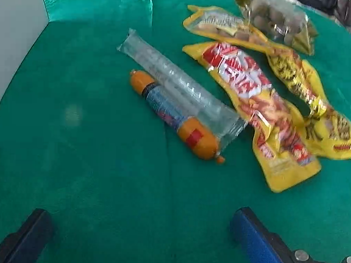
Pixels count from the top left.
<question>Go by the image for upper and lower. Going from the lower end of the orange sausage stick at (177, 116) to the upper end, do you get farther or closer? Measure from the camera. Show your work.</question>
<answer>Ends: upper (130, 72); lower (221, 163)
Axis, lower to upper (right, down, forward): (-0.61, -0.66, 0.44)
Result: farther</answer>
